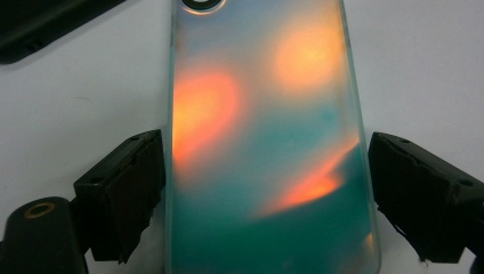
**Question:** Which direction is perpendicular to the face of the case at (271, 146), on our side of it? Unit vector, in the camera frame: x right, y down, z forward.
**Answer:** x=0.04, y=-0.22, z=-0.97

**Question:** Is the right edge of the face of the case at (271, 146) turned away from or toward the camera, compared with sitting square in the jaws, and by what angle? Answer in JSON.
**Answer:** {"direction": "away", "degrees": 2}

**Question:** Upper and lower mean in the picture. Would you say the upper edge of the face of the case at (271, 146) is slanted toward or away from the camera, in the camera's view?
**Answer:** Away.

